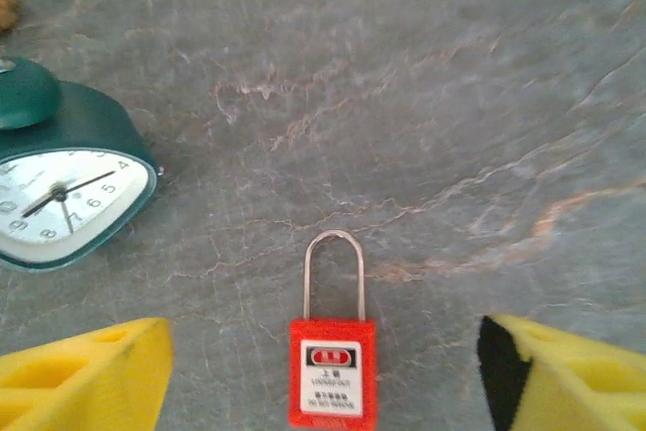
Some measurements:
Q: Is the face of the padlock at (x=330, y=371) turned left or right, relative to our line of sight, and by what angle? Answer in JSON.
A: {"direction": "left", "degrees": 10}
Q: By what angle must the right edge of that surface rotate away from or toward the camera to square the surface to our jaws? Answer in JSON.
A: {"turn": "away", "degrees": 10}
